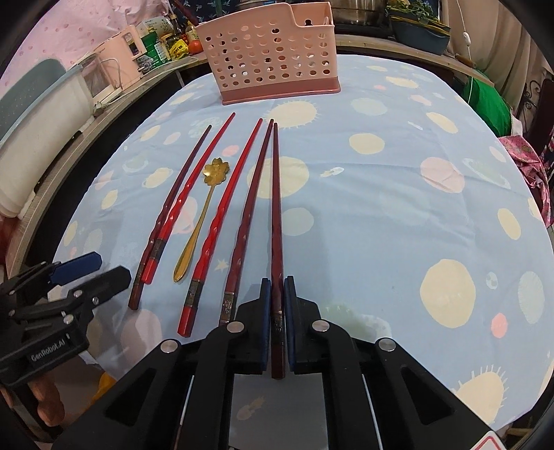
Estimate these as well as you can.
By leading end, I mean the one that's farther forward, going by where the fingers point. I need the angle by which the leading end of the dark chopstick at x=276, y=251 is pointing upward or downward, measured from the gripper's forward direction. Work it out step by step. Ends: upper x=275, y=122; lower x=278, y=379
Axis, lower to upper (right, down, forward): x=-0.01, y=-0.82, z=0.57
Fingers: x=0.00, y=-0.22, z=0.98
Result: 43 degrees upward
